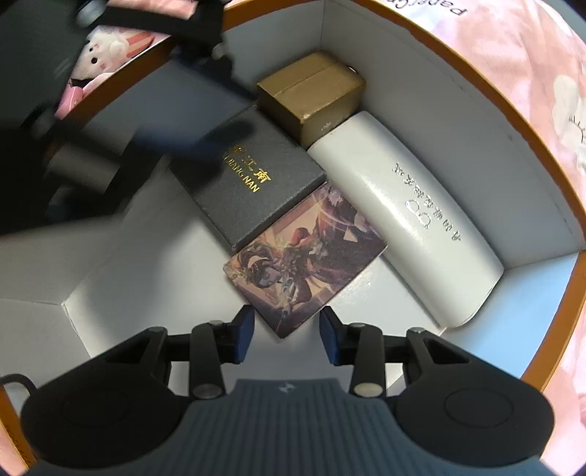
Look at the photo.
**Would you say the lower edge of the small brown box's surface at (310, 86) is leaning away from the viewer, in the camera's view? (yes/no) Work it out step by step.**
Normal (right, down, forward): x=0.01, y=-0.15, z=-0.99
Result: No.

